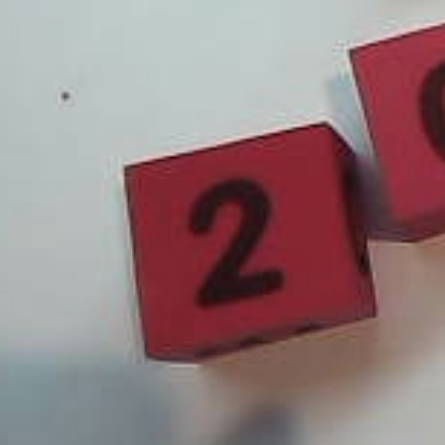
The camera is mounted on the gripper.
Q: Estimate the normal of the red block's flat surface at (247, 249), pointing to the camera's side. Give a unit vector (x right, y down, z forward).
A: x=-0.21, y=-0.13, z=-0.97
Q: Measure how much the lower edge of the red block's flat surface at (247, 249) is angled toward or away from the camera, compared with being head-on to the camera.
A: 7° toward
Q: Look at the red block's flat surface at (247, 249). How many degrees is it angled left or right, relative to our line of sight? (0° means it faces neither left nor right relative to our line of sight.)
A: 11° left
